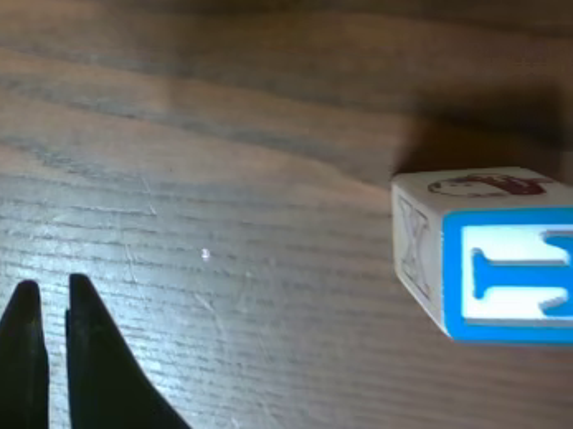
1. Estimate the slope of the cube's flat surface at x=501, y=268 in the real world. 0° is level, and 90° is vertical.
1°
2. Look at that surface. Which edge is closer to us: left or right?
The left edge
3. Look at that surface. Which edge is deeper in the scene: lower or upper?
The lower edge
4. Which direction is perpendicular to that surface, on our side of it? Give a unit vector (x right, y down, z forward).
[0.14, 0.33, -0.93]
